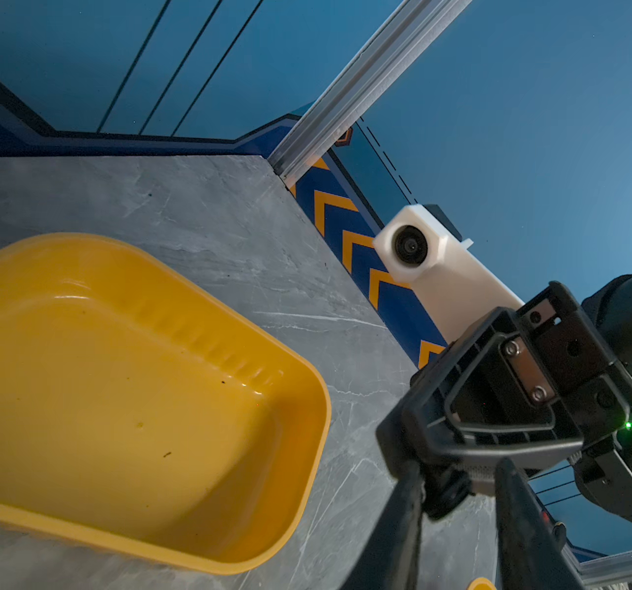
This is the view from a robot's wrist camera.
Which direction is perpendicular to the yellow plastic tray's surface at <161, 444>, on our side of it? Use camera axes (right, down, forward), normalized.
x=0.60, y=-0.48, z=-0.64
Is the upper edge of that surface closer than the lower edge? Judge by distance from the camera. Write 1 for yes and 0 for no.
0
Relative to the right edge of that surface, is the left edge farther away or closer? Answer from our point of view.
closer
